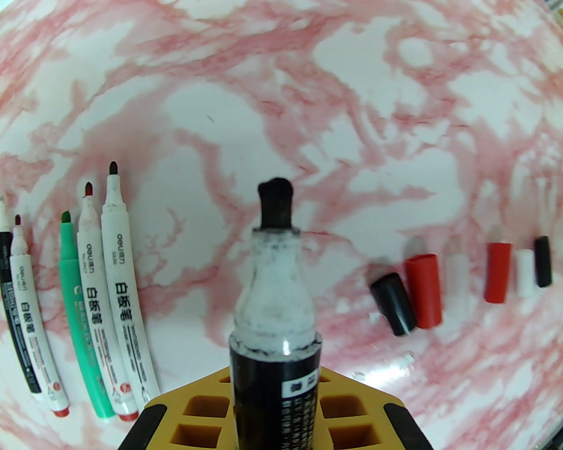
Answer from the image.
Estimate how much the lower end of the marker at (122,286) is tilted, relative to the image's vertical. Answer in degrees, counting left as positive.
-9

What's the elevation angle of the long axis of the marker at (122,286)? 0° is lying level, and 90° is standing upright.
2°

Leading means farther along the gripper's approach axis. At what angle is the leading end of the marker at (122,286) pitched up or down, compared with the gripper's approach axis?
59° up

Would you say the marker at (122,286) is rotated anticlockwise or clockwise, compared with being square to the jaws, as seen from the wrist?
anticlockwise

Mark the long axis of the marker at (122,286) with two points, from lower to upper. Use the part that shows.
(151,407) and (113,161)

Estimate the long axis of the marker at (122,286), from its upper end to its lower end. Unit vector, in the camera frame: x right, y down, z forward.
[0.13, 0.99, -0.06]

